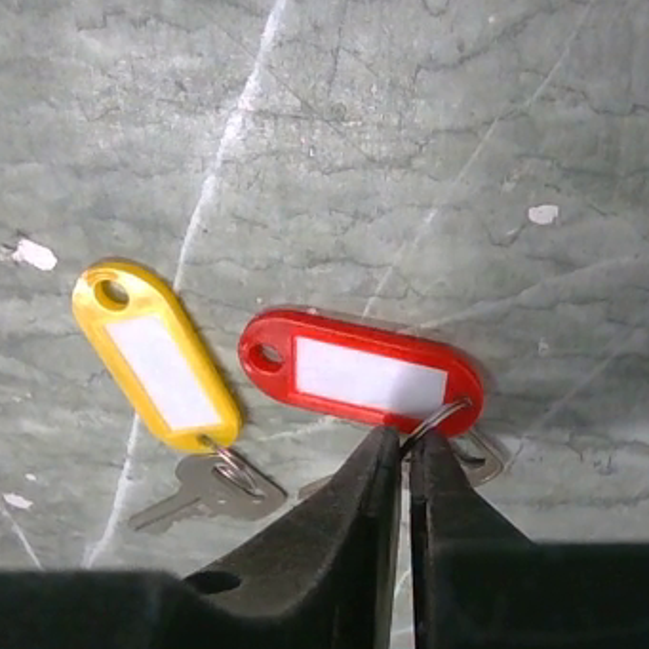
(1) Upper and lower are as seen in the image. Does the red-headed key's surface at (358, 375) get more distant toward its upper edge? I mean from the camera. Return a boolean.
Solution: false
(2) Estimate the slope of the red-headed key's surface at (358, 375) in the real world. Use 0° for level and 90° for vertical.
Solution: 3 deg
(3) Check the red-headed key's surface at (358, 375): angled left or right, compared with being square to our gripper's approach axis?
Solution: left
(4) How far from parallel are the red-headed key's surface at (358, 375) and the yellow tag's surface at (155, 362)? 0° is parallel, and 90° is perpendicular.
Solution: 1 deg
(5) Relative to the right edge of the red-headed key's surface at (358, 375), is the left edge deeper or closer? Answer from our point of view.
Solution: deeper
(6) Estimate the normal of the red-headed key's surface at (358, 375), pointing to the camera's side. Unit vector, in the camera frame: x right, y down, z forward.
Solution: [-0.29, 0.58, -0.76]
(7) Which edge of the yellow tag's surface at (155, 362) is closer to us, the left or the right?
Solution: the right edge
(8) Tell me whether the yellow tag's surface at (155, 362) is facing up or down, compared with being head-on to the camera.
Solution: down
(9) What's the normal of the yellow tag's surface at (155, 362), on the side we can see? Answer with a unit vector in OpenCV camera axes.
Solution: [-0.27, 0.57, -0.77]
